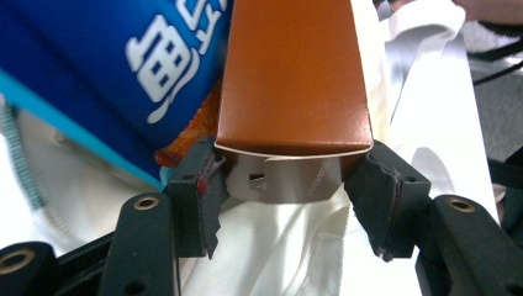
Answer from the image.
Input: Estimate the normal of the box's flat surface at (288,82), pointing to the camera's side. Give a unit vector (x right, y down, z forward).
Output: [0.02, -0.38, -0.93]
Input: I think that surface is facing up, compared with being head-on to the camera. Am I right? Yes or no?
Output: yes
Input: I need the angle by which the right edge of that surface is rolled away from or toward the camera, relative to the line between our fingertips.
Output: away by 1°
